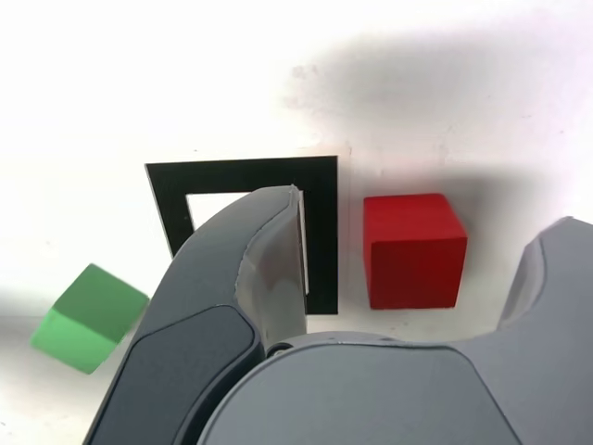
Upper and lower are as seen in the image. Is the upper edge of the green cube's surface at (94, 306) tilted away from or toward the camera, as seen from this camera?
away from the camera

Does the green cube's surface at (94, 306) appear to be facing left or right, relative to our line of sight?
right

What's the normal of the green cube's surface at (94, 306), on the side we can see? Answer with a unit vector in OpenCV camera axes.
[0.65, -0.63, -0.42]

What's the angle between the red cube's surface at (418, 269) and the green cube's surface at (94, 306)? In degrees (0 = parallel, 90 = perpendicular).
90 degrees

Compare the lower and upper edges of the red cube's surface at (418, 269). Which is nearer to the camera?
the upper edge

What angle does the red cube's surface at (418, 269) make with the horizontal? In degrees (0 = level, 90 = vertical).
1 degree

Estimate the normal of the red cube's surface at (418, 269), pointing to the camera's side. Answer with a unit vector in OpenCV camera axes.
[-0.06, 0.51, -0.86]

